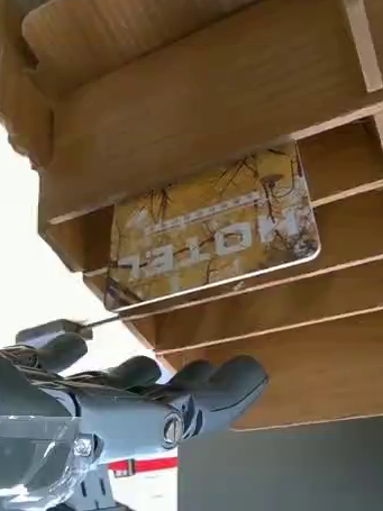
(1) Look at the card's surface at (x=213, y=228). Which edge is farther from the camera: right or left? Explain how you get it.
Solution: Normal (right, down, forward): x=-0.41, y=-0.56, z=-0.72
Result: left
